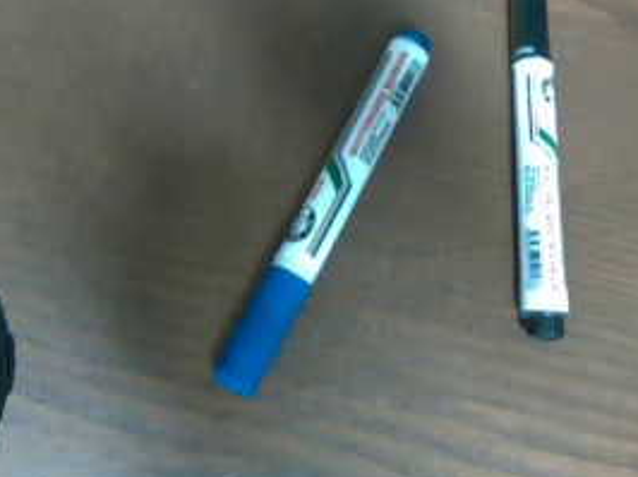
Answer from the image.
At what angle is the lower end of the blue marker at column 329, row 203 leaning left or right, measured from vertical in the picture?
Left by 28°.

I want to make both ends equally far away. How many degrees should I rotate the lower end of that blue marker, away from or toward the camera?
Turn it away from the camera by 15°.

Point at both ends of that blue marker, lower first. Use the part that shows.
column 231, row 390 and column 420, row 32

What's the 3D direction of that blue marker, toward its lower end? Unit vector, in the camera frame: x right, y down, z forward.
x=-0.46, y=0.87, z=-0.20

